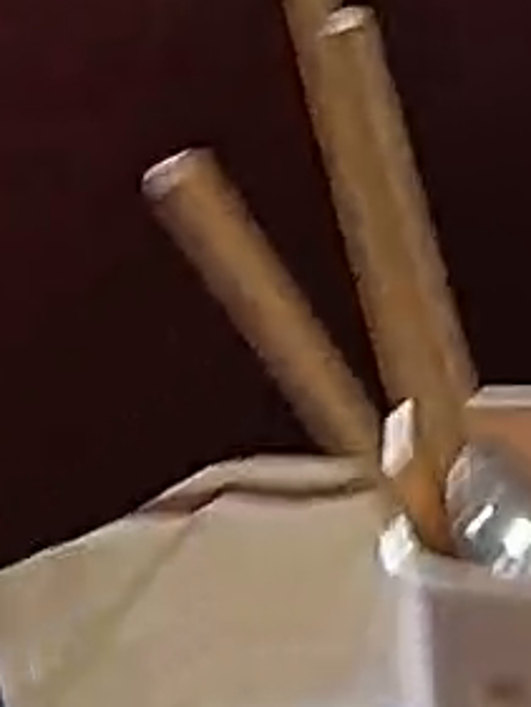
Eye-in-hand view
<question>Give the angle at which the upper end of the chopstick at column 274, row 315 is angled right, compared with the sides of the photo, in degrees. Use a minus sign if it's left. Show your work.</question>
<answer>Ends: upper column 171, row 157; lower column 379, row 471
Result: -34</answer>
